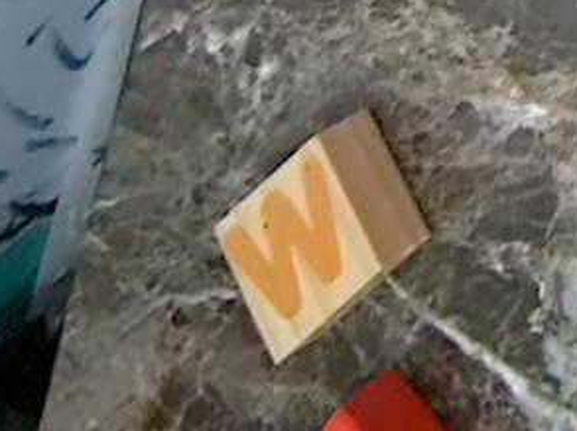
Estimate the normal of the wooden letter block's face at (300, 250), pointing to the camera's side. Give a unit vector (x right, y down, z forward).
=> [-0.66, 0.27, -0.70]
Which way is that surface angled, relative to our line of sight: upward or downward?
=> Down
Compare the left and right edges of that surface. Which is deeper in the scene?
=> Left
